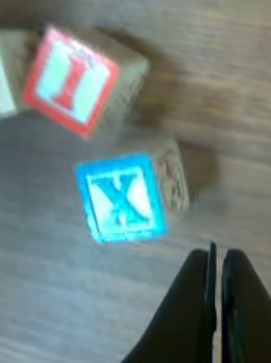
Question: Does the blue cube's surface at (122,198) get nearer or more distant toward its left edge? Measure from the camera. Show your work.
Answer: Normal (right, down, forward): [-0.40, 0.26, -0.88]
Result: More distant.

